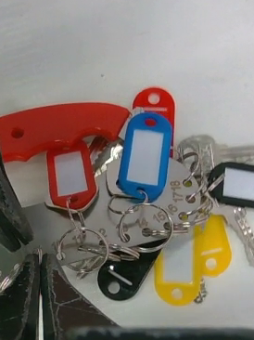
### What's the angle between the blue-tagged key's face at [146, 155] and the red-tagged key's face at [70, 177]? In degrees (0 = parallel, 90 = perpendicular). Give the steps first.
Normal (right, down, forward): (0.15, -0.40, -0.90)
Other normal: (0.03, -0.33, -0.94)
Result: 8°

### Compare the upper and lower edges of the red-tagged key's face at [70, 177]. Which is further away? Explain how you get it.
Normal (right, down, forward): (0.03, -0.33, -0.94)
Result: the upper edge

